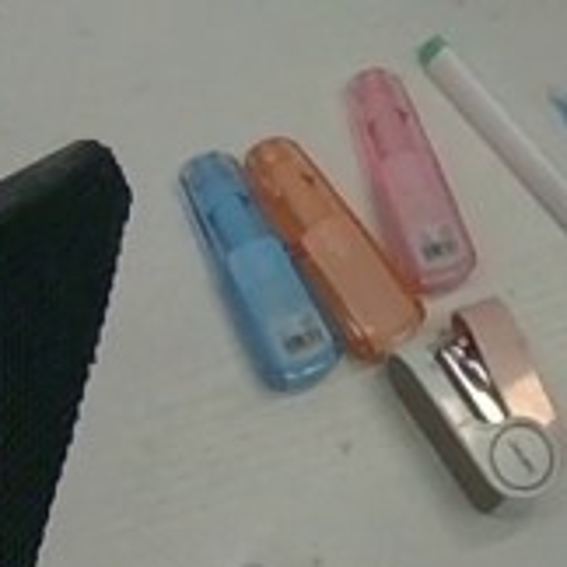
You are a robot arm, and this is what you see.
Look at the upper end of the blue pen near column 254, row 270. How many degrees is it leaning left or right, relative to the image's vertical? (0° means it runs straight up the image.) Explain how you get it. Ends: upper column 200, row 155; lower column 309, row 385
Result: Left by 25 deg.
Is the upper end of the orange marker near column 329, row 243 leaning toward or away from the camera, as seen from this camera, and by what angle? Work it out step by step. Ends: upper column 261, row 142; lower column 398, row 345
Axis, lower to upper (right, down, forward): [-0.53, -0.79, 0.30]
Result: Away from the camera by 18 deg.
